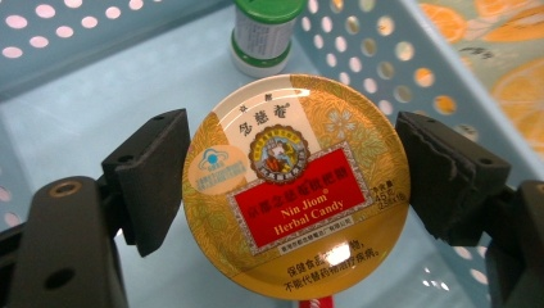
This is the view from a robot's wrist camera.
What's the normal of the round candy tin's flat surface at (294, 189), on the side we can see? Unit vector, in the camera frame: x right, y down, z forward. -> x=-0.01, y=-0.01, z=-1.00
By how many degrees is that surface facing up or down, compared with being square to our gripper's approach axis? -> 18° up
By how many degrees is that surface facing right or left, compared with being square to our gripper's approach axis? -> 0°
